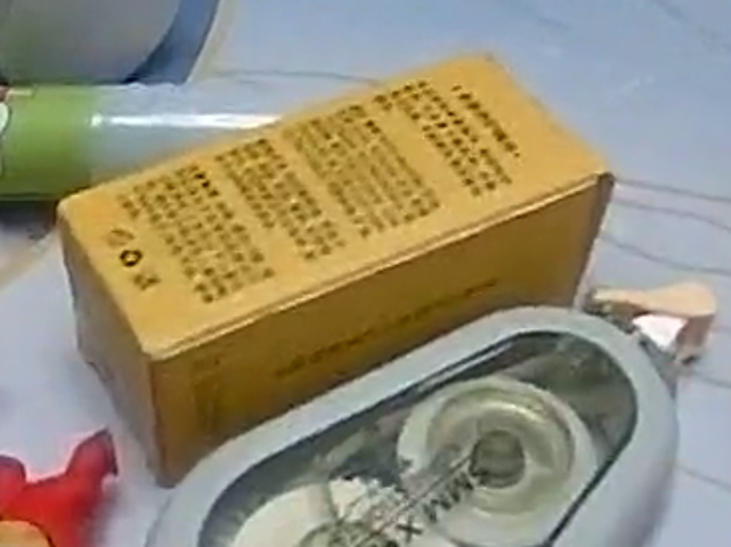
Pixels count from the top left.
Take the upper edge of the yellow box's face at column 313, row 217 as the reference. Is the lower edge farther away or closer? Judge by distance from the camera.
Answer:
Closer
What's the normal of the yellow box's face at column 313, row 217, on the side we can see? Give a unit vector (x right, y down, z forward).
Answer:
(0.04, -0.64, -0.77)
